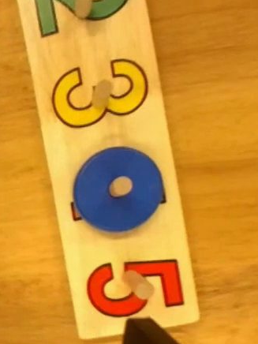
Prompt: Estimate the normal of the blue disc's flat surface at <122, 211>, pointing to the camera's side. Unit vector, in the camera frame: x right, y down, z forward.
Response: [0.10, -0.07, -0.99]

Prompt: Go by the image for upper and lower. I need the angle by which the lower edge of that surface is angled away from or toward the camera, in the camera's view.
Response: 0°

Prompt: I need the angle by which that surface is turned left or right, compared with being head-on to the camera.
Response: 5° right

